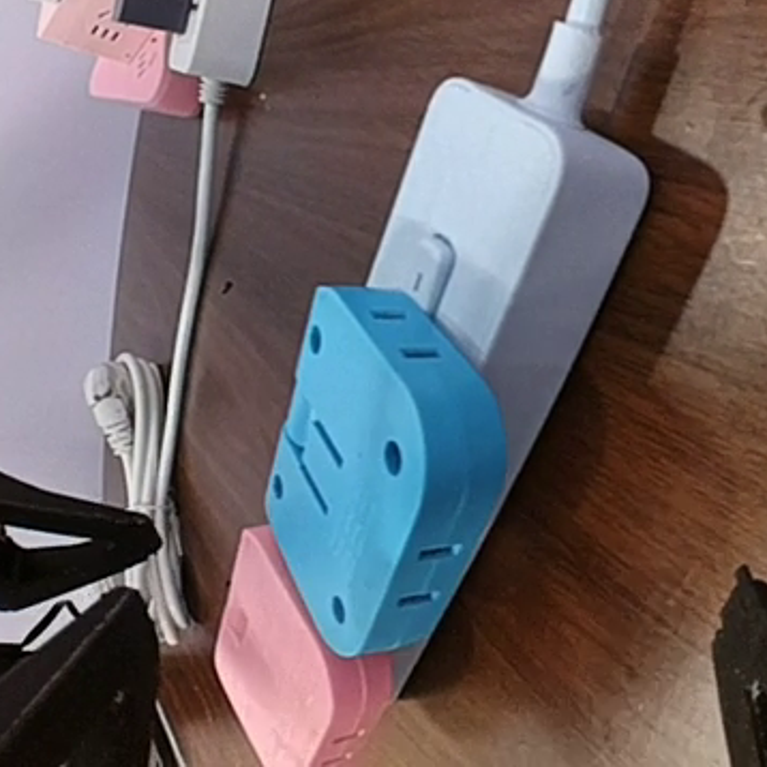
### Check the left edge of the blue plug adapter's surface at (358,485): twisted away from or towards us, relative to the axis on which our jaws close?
Away

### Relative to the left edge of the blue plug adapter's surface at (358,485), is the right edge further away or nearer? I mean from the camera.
Nearer

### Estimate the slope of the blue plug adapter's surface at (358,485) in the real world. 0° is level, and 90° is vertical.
2°

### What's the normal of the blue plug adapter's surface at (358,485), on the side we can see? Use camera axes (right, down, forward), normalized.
[-0.87, 0.02, -0.50]

